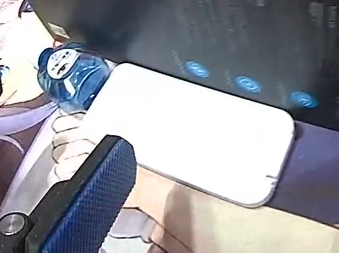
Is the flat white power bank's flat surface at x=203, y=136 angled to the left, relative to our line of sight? yep
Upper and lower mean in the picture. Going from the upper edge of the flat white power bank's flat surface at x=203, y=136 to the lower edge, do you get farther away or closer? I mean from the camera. closer
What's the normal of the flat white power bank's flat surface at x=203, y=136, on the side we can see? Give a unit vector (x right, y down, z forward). (-0.32, -0.41, -0.85)
